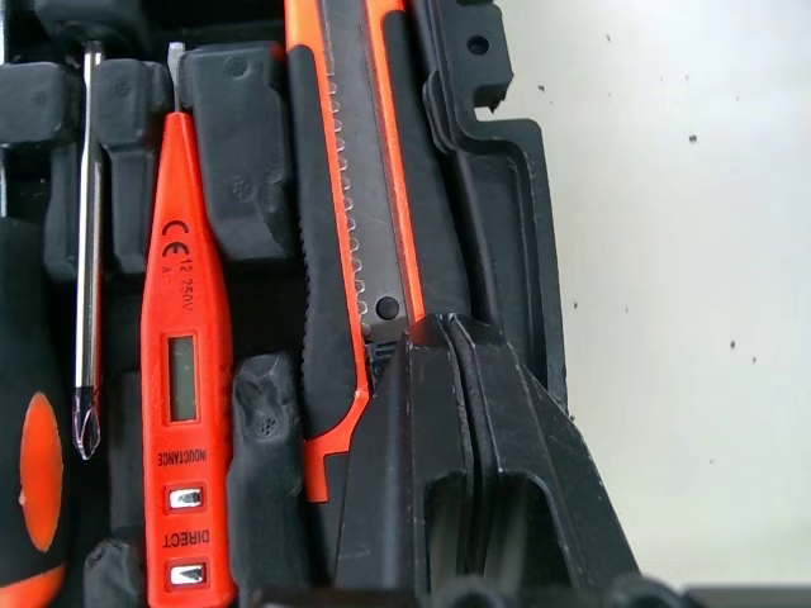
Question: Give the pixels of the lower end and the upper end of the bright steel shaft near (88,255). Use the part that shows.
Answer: (86,459) and (92,41)

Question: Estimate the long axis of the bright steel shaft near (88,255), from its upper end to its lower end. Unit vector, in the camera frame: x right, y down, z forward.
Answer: (0.06, 0.99, -0.11)

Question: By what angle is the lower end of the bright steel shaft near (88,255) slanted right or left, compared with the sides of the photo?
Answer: left by 1 deg

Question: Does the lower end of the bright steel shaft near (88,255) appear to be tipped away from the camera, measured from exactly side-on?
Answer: nope

